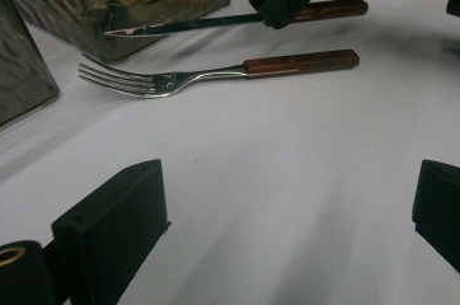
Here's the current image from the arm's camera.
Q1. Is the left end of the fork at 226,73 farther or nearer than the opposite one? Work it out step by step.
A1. Ends: left 84,93; right 358,56
Axis, right to left (right, down, forward): (-0.96, 0.21, -0.18)
Result: nearer

